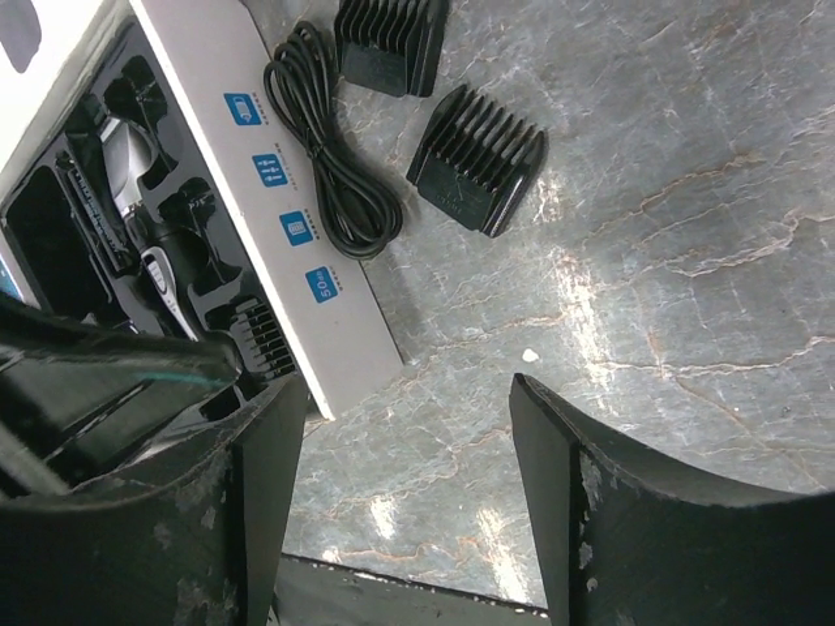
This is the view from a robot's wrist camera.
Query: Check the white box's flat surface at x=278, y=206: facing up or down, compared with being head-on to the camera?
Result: up
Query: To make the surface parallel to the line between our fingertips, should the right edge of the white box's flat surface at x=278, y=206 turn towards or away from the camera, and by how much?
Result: turn it 48° towards the camera
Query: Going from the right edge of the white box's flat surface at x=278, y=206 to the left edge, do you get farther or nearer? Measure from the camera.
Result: nearer
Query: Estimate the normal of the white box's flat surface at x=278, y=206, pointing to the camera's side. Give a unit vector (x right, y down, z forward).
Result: x=0.75, y=-0.26, z=-0.61
